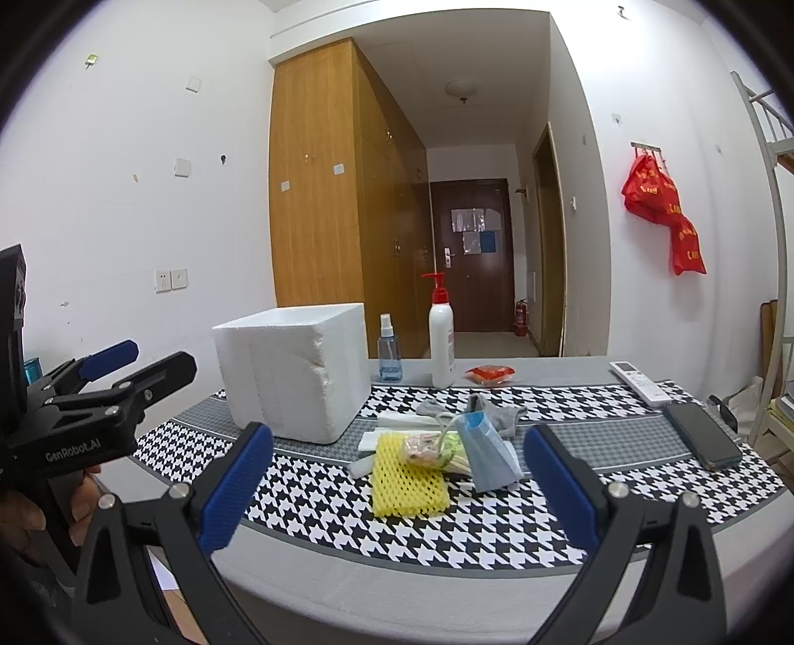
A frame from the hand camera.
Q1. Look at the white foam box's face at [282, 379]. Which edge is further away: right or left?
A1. Left.

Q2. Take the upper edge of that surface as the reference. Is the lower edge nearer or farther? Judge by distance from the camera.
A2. Farther.

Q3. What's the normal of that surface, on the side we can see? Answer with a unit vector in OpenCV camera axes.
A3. x=-0.20, y=0.19, z=-0.96

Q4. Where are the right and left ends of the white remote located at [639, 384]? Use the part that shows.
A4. [665, 409] and [612, 360]

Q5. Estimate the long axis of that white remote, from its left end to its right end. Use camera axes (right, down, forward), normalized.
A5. x=-0.24, y=0.22, z=-0.95

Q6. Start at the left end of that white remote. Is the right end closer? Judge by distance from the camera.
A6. Yep.

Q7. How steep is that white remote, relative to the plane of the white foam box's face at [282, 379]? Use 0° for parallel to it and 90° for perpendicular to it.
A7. 87°.

